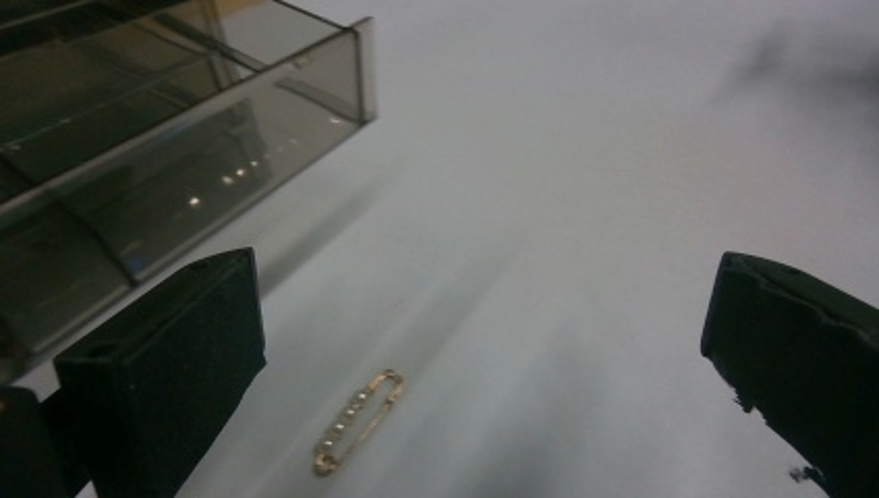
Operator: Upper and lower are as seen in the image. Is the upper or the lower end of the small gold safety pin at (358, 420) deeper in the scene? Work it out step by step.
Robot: Ends: upper (398, 374); lower (313, 471)
Axis, lower to upper (right, down, forward): [0.60, -0.59, 0.55]
Result: The upper end.
